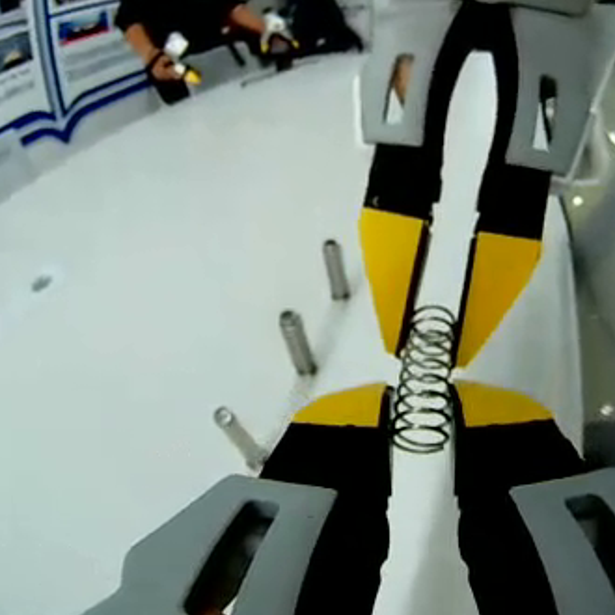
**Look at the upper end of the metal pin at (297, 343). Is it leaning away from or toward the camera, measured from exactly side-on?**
toward

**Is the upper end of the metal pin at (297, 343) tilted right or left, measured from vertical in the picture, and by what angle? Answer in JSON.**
{"direction": "left", "degrees": 20}

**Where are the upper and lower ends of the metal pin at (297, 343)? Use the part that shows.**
(285, 310) and (309, 376)

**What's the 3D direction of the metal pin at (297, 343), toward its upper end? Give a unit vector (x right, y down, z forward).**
x=-0.20, y=-0.72, z=-0.66

